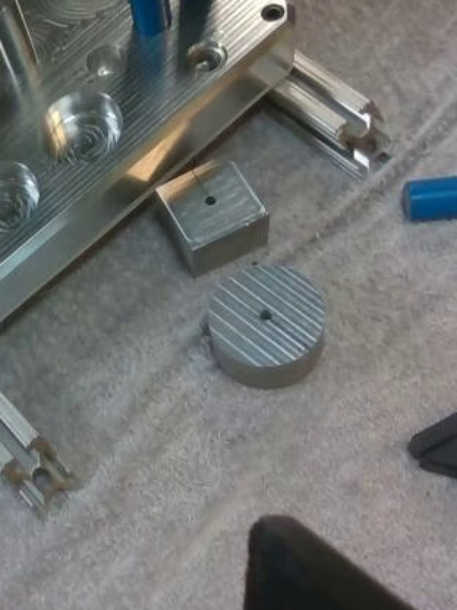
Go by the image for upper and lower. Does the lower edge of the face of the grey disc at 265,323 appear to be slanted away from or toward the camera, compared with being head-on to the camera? toward
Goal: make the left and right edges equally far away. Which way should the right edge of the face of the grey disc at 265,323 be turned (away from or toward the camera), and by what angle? turn it away from the camera by 2 degrees
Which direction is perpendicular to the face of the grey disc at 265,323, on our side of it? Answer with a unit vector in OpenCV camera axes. x=-0.06, y=-0.38, z=-0.92
